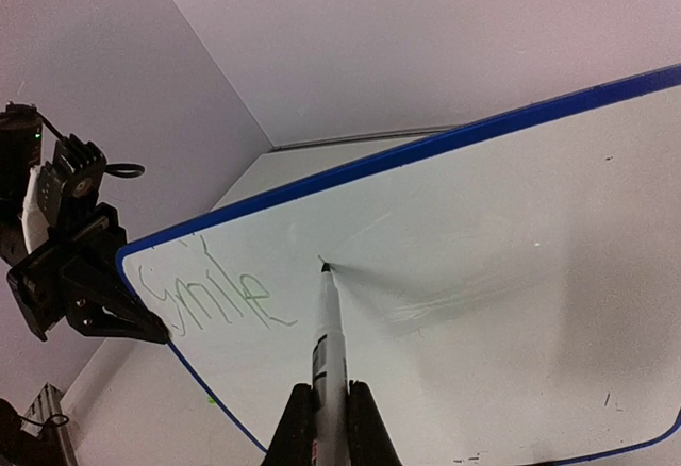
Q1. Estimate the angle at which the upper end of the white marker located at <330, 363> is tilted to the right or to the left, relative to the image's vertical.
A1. 1° left

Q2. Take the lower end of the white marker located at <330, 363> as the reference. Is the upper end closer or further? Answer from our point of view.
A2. further

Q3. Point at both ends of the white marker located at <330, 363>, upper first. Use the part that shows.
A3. <328, 262> and <331, 465>

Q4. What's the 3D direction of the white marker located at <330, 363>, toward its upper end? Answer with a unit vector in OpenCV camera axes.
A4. [-0.03, -0.37, 0.93]

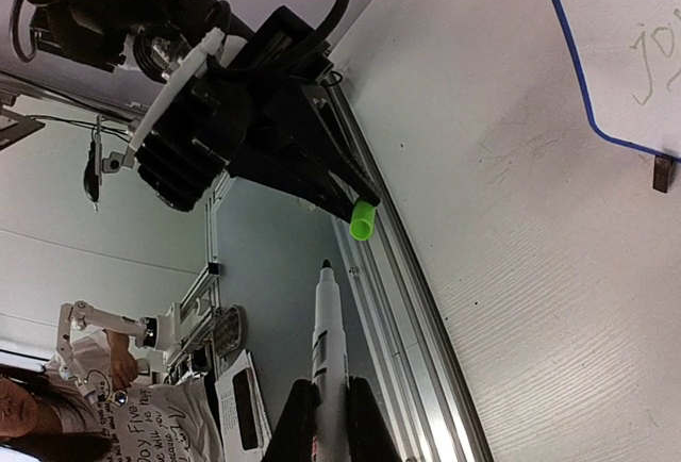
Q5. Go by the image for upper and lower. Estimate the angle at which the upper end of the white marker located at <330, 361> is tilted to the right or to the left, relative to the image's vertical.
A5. 1° left

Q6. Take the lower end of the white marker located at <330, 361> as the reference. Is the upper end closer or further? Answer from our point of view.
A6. further

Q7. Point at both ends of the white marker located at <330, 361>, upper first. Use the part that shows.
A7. <328, 260> and <332, 461>

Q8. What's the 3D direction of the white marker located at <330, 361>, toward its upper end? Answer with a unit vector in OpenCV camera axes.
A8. [-0.04, -0.54, 0.84]

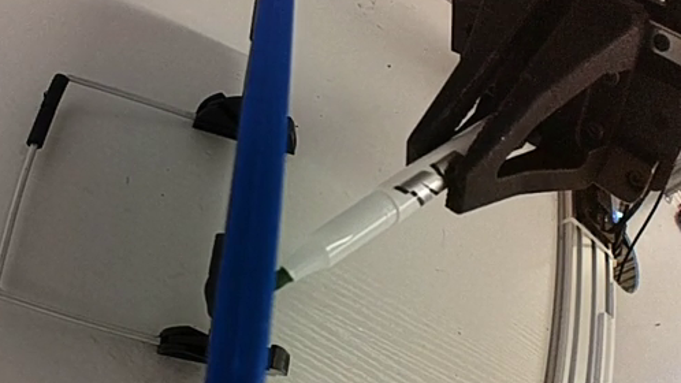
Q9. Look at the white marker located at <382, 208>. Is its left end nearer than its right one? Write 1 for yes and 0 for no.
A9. 1

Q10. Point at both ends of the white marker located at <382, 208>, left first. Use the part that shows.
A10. <276, 286> and <485, 127>

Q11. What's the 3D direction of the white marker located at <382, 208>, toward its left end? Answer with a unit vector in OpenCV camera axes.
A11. [-0.73, 0.50, -0.47]

